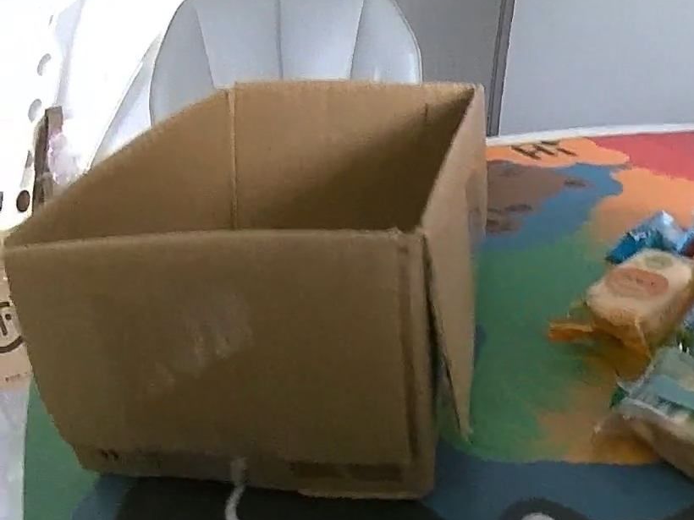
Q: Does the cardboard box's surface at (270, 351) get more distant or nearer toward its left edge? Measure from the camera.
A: More distant
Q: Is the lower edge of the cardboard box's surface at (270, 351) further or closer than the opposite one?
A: Further
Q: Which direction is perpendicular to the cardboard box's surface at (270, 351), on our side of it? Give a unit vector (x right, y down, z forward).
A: [-0.25, 0.45, -0.86]
